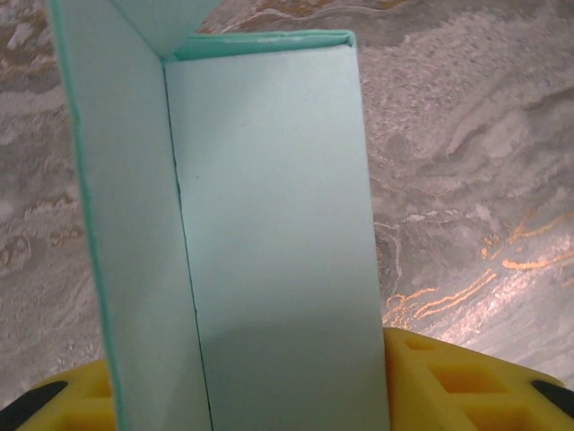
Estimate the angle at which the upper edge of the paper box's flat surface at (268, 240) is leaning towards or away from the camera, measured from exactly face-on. towards by 7°
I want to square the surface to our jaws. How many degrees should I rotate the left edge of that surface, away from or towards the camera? turn it away from the camera by 3°
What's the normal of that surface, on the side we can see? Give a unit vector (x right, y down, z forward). [0.02, 0.06, -1.00]
